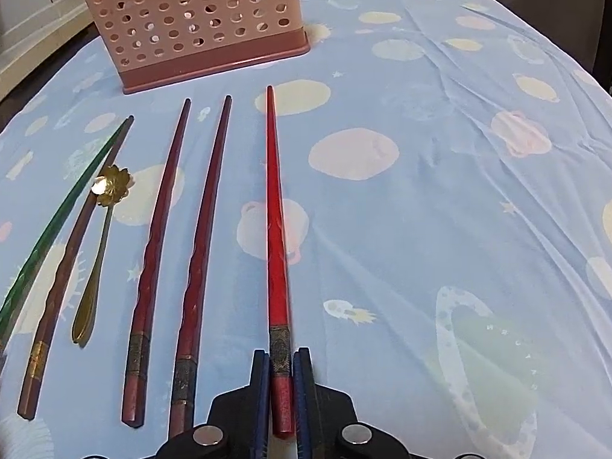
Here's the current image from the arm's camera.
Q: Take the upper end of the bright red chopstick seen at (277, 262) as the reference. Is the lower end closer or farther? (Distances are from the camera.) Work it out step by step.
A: Ends: lower (285, 440); upper (269, 85)
Axis, upper to lower (right, down, forward): x=0.08, y=0.72, z=-0.69
Result: Closer
